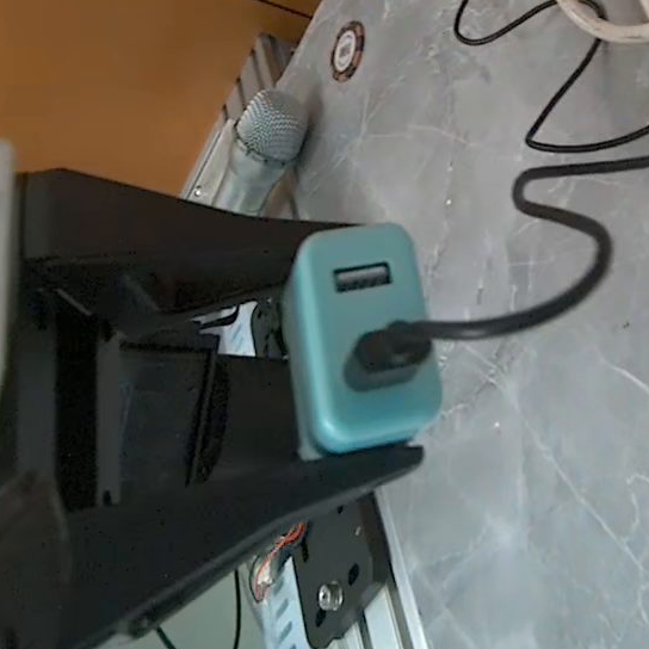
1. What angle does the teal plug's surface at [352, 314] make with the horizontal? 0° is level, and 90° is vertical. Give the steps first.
Normal (right, down, forward): [0.13, -0.27, -0.96]
Up: [-0.87, -0.11, -0.49]
Result: 67°
